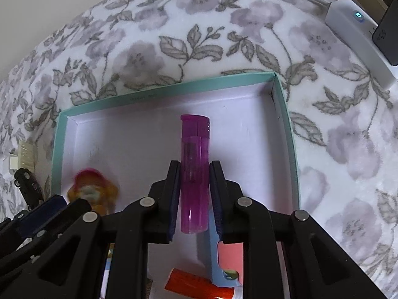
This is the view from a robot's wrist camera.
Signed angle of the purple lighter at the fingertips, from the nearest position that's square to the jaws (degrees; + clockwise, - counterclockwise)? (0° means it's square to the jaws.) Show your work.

Ends: upper 196,114; lower 194,233
Axis, lower to upper (right, down, forward): [0.02, -0.99, 0.14]
Fingers: [-0.04, -0.42, 0.91]
Result: 2

